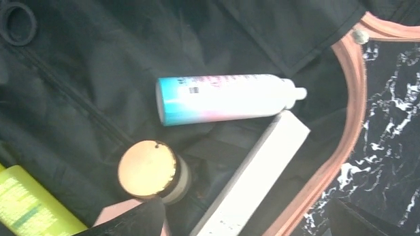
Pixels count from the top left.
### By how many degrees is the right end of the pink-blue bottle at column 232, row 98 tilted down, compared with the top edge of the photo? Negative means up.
-4

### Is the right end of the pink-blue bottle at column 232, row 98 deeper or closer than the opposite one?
deeper

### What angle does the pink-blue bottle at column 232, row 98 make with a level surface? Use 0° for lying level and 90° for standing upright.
0 deg

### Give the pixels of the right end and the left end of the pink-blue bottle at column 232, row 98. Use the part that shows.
column 306, row 93 and column 157, row 104

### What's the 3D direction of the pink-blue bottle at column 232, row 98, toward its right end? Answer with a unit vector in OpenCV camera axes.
(0.97, -0.10, 0.22)

